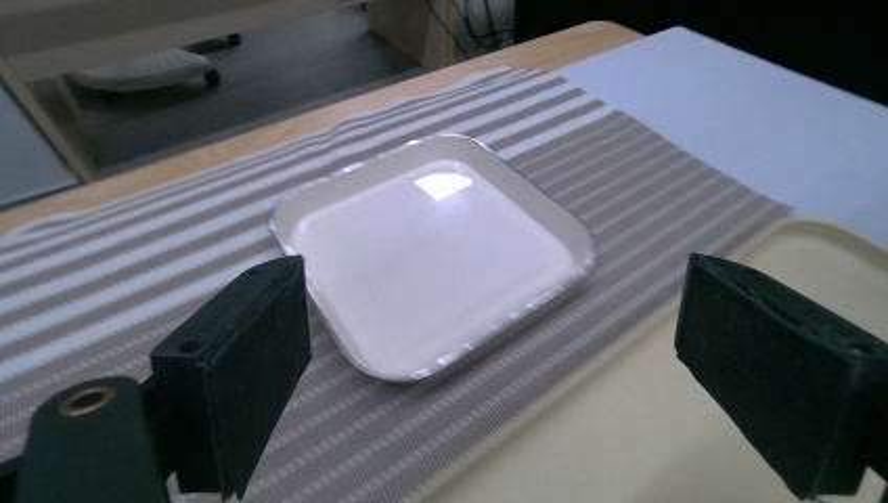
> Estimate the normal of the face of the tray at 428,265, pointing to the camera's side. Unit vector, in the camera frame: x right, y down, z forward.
(-0.01, -0.68, -0.73)
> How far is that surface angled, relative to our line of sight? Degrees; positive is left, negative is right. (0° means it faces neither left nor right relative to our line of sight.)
3
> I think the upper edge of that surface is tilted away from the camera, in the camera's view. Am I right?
Yes
